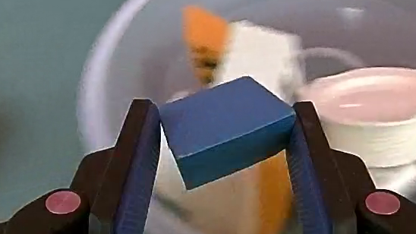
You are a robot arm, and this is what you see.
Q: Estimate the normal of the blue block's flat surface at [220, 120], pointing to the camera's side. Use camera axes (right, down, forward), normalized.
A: [-0.22, -0.78, -0.58]
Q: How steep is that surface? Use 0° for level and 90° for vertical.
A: 14°
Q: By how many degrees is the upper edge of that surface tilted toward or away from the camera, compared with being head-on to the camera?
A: 53° away
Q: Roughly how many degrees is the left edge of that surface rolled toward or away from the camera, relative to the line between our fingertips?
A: 12° away
